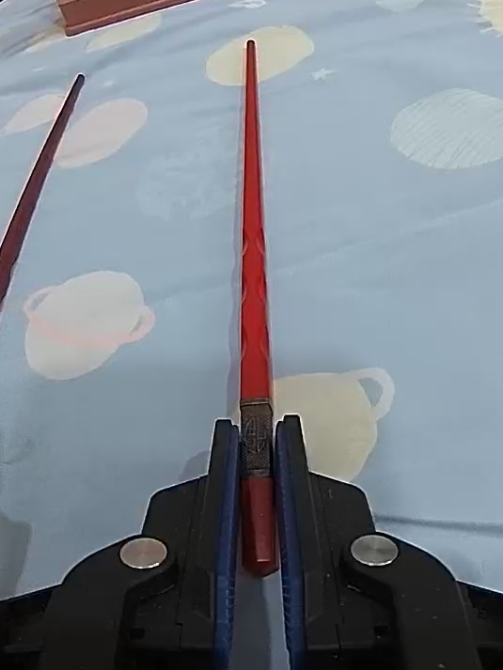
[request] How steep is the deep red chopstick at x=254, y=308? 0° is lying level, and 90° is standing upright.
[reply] 3 degrees
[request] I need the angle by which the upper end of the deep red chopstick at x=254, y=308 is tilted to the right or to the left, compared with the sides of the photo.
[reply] 1 degree left
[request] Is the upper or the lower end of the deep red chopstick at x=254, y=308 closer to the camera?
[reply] Lower
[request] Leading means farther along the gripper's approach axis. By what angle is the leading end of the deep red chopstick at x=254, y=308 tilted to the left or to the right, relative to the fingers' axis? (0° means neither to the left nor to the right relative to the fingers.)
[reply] 1 degree left
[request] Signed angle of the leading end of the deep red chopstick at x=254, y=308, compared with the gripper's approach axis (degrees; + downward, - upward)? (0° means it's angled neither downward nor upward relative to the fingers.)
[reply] -31
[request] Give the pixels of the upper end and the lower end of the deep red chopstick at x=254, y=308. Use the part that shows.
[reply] x=250, y=40 and x=260, y=575
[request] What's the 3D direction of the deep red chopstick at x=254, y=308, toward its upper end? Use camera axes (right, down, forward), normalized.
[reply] x=-0.01, y=-0.76, z=0.64
